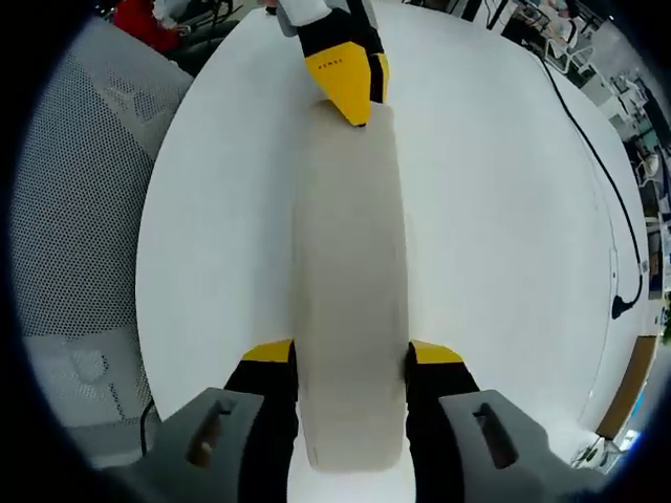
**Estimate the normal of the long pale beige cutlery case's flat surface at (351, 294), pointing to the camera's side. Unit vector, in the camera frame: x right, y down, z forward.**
x=0.01, y=-0.16, z=-0.99

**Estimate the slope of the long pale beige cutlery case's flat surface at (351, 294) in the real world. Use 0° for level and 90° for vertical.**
3 deg

